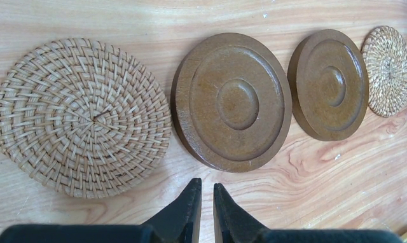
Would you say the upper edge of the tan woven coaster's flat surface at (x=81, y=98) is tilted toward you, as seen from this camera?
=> no
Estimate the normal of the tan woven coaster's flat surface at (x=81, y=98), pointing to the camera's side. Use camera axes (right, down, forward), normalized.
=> (0.41, -0.12, -0.91)
